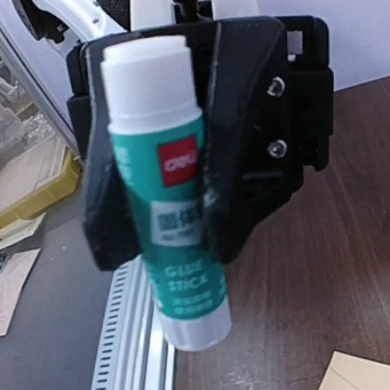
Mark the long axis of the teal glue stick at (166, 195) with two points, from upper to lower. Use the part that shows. (145, 38) and (197, 351)
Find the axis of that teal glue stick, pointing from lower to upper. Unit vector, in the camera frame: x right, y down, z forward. x=-0.13, y=-0.91, z=-0.38
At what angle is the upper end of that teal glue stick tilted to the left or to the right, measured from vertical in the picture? To the left by 10 degrees.
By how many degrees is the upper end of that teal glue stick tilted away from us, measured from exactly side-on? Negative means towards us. -26
